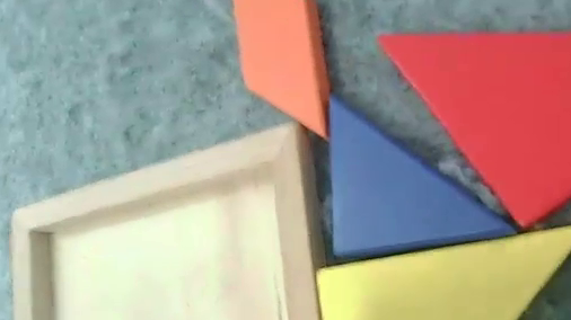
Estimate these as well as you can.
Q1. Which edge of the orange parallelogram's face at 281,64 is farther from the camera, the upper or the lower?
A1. upper

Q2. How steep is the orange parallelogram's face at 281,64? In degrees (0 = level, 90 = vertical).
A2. 4 degrees

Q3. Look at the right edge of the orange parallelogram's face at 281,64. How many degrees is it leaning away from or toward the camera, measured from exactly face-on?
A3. 38 degrees toward

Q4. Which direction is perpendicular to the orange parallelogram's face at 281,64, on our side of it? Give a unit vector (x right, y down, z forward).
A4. (-0.57, -0.27, -0.78)

